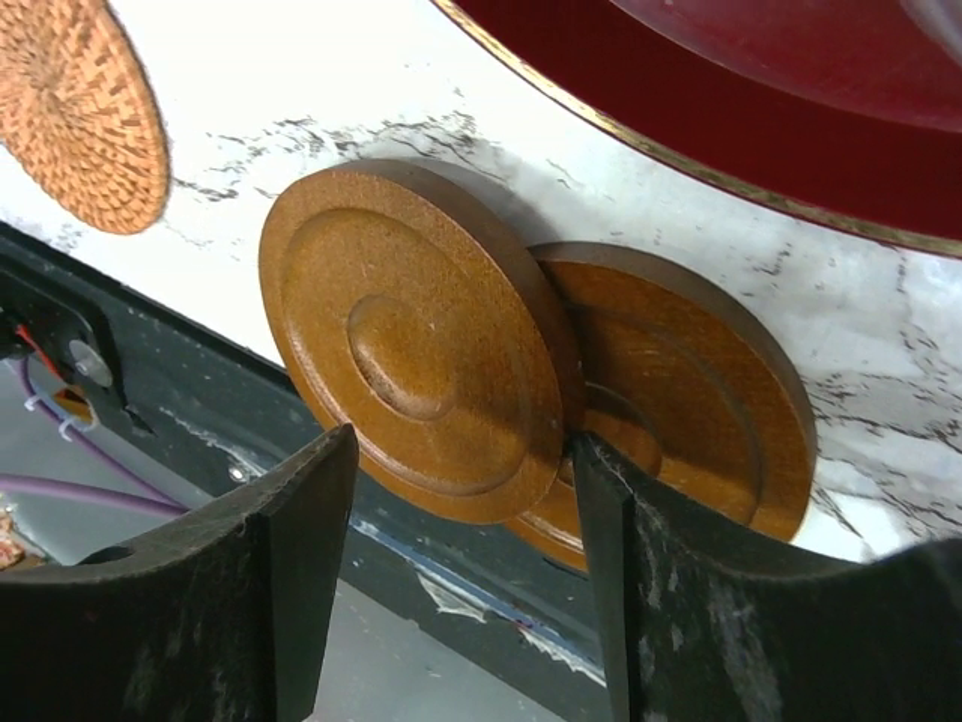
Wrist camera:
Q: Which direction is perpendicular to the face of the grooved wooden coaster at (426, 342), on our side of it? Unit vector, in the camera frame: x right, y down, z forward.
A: [-0.56, 0.47, -0.68]
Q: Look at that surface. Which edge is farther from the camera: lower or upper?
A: lower
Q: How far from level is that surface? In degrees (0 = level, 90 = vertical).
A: 5°
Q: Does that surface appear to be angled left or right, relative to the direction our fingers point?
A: left
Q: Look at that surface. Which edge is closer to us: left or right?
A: right
